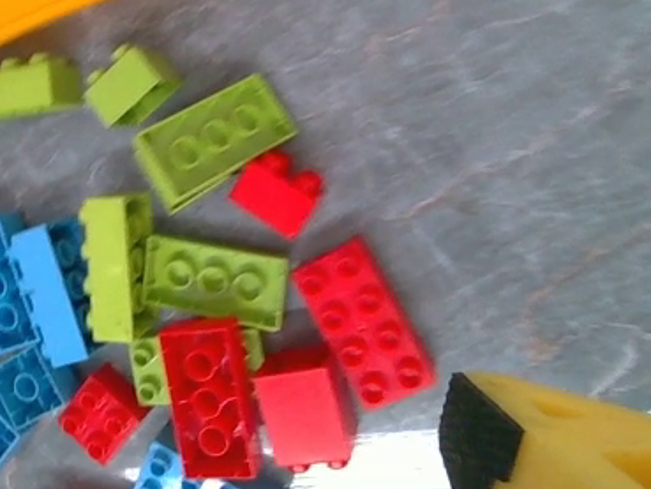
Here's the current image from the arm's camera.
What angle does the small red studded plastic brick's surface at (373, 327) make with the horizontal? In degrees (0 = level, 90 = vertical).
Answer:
3 degrees
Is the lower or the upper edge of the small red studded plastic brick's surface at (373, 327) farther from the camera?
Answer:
The lower edge
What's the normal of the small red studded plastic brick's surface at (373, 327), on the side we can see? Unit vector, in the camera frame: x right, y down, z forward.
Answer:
(-0.09, 0.15, -0.98)
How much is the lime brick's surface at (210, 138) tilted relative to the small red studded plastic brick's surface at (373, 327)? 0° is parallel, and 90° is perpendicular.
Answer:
40 degrees
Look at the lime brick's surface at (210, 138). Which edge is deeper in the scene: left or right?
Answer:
The right edge
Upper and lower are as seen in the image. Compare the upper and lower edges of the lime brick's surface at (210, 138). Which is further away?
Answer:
The upper edge
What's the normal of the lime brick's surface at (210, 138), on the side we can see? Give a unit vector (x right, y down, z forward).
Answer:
(0.46, -0.22, -0.86)
